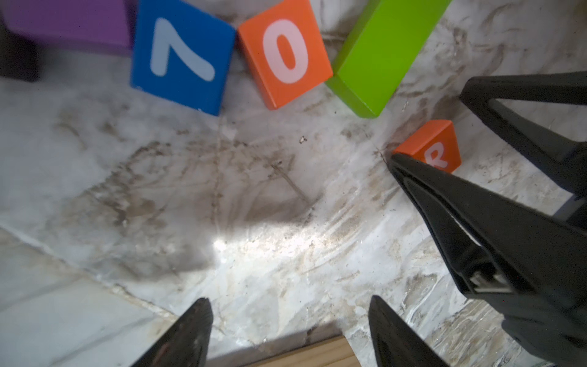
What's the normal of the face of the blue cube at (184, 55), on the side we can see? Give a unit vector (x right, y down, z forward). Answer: x=0.31, y=0.27, z=-0.91
